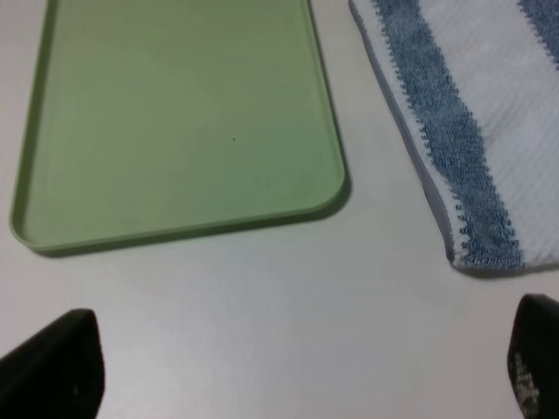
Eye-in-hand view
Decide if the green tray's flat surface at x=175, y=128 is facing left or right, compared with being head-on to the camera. left
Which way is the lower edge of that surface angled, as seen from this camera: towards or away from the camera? towards the camera
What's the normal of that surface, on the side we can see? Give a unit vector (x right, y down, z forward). (-0.08, -0.52, -0.85)
